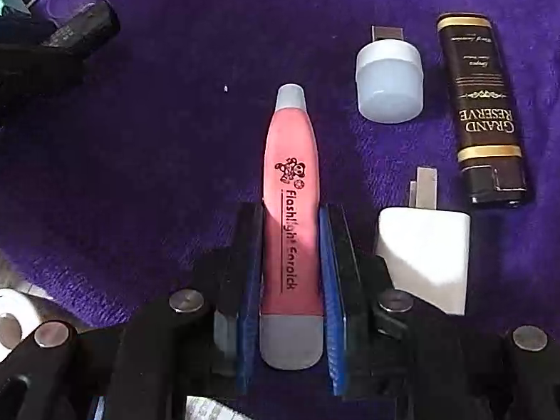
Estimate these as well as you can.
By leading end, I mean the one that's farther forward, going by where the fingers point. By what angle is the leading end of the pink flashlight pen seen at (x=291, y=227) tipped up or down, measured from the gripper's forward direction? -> Up by 44 deg.
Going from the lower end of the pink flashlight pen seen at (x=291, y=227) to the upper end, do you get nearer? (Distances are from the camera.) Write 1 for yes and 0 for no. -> 0
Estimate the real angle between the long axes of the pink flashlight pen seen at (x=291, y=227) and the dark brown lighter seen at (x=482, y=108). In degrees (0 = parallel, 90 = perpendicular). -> 3 deg.
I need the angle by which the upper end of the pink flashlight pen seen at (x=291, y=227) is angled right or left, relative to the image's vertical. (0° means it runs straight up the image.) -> 0 deg.
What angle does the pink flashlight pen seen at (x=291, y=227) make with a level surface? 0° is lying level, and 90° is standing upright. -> 3 deg.
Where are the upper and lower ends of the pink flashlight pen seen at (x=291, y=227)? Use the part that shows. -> (x=290, y=84) and (x=292, y=369)
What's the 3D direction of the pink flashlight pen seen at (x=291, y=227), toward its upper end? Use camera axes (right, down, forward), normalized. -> [0.00, -0.96, 0.29]
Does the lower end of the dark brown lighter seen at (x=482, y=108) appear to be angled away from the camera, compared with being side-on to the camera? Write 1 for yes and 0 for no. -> 0
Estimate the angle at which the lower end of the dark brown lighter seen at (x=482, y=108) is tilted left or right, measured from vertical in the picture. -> Right by 10 deg.
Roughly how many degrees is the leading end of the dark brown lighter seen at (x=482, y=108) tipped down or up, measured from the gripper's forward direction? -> Up by 46 deg.
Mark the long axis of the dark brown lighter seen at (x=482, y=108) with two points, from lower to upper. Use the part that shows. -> (x=498, y=208) and (x=461, y=9)
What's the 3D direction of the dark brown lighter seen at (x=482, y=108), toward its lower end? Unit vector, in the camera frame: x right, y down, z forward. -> [-0.05, 0.96, -0.27]
